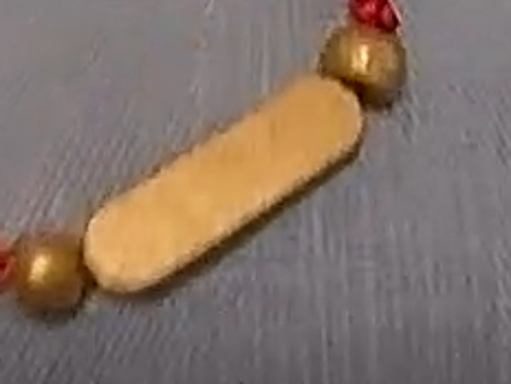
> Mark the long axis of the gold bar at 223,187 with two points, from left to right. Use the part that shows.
88,274 and 356,96
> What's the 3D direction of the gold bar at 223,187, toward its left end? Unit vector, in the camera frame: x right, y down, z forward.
(-0.80, 0.56, -0.22)
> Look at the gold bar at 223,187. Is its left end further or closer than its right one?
closer
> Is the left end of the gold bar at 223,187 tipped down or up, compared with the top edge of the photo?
down
